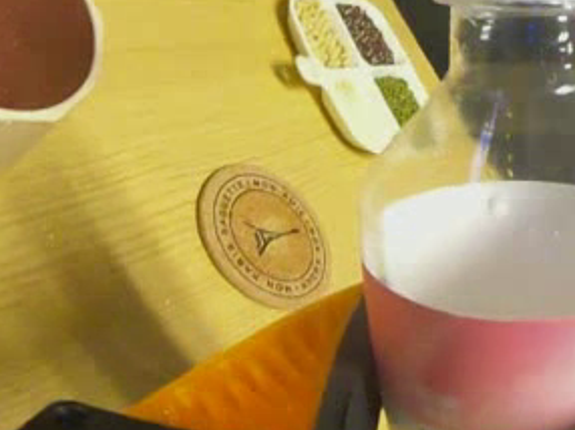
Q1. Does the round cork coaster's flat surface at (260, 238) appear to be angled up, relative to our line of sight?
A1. Yep.

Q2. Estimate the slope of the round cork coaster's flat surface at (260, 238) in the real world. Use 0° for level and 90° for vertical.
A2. 2 deg.

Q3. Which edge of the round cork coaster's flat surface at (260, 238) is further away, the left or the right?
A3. Right.

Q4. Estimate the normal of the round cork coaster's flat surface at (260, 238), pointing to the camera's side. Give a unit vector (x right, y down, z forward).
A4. x=0.55, y=-0.40, z=-0.73

